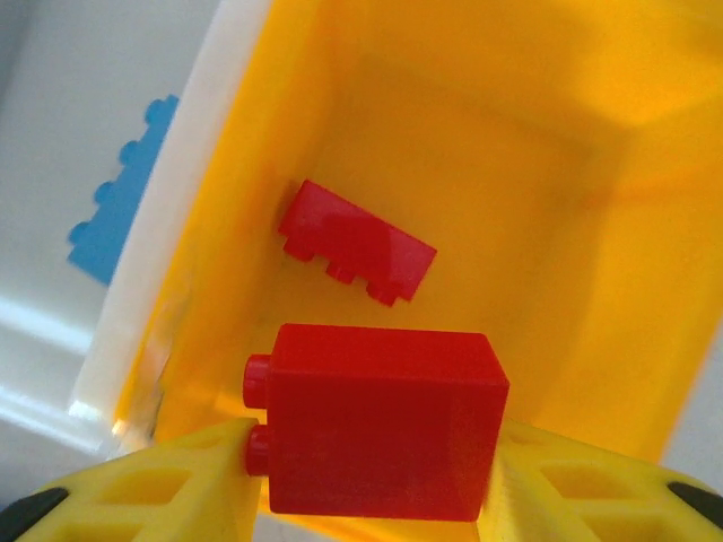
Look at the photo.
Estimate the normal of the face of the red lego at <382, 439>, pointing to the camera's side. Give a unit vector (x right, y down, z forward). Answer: (-0.03, 0.30, -0.95)
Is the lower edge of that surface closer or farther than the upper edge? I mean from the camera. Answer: Farther
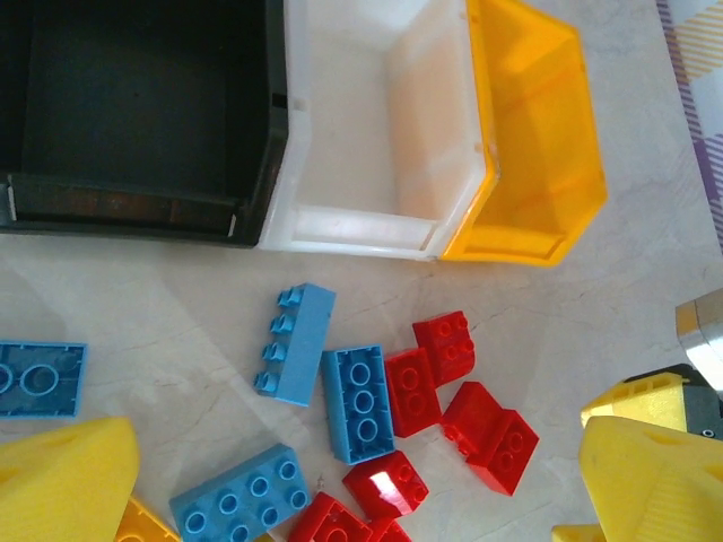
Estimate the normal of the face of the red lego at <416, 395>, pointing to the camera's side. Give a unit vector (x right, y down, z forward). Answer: (0.40, -0.22, -0.89)
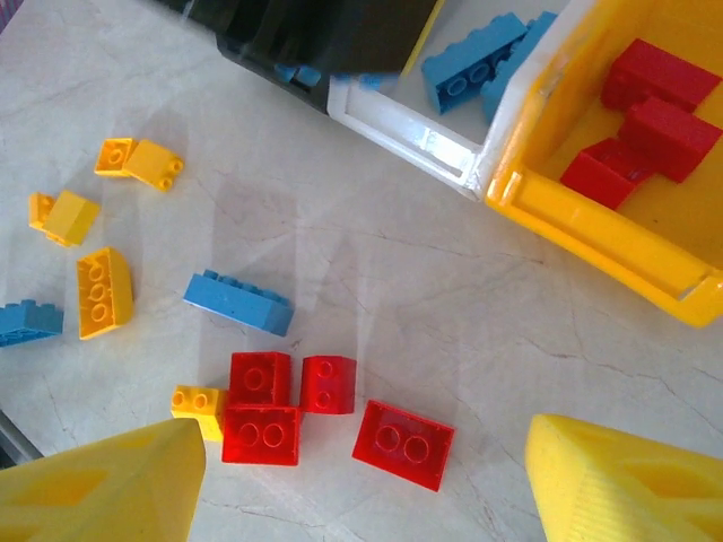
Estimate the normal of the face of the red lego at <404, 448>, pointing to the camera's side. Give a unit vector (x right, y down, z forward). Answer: (-0.26, -0.35, -0.90)
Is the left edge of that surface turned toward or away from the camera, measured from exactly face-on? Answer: Away
